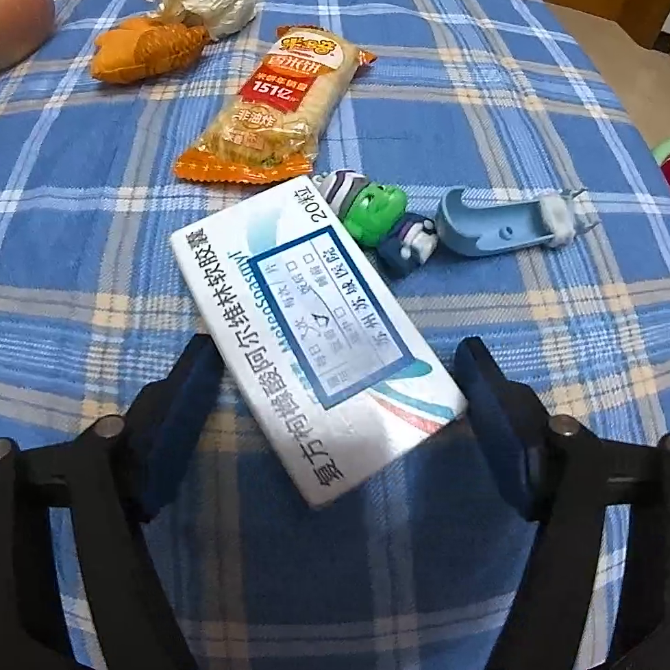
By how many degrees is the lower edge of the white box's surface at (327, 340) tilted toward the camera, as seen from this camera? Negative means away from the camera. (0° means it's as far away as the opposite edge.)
18
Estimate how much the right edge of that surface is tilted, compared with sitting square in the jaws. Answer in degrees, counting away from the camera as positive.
4
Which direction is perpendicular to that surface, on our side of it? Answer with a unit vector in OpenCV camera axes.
(0.07, -0.32, -0.95)
